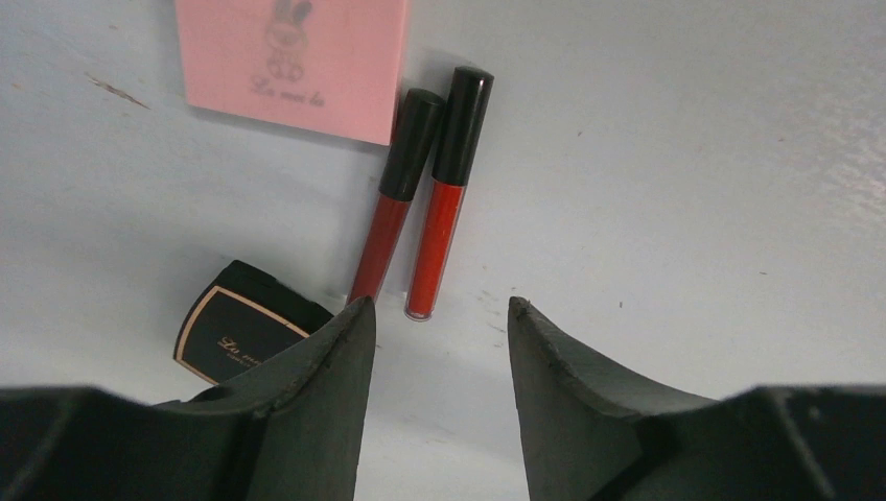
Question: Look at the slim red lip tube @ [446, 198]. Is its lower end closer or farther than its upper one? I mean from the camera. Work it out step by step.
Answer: Ends: lower [419, 321]; upper [475, 68]
Axis, upper to lower (right, down, forward): (-0.19, 0.83, 0.52)
Result: farther

